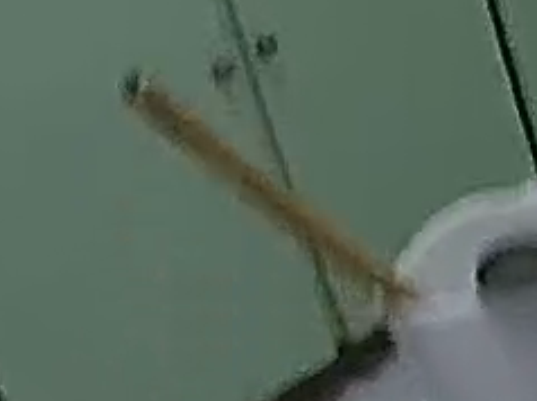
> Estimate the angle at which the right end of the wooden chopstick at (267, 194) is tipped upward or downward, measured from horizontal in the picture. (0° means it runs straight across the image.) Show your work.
Ends: right (413, 303); left (125, 82)
Result: Downward by 37°.
